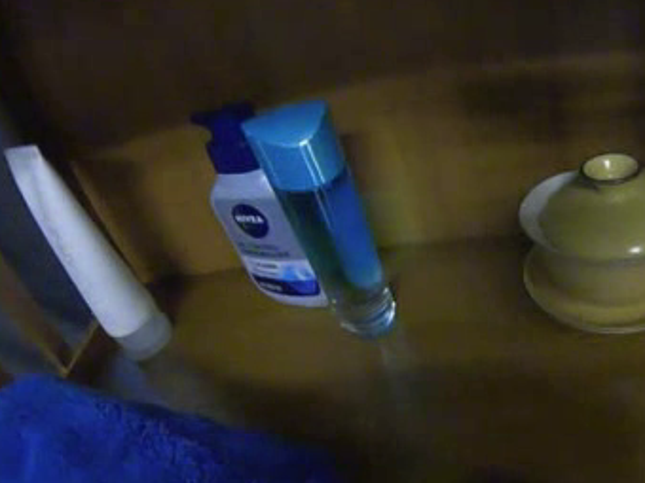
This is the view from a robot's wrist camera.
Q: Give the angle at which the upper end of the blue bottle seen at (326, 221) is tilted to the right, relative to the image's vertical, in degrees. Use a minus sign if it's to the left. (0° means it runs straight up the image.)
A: -23
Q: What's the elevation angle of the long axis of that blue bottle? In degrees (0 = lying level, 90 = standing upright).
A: 86 degrees
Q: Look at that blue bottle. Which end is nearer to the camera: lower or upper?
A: Upper
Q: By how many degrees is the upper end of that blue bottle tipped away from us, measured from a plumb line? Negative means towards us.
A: -4
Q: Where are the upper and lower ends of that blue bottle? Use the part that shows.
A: (280, 106) and (377, 335)
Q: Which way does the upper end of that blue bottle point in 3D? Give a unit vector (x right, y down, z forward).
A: [-0.31, -0.75, -0.59]
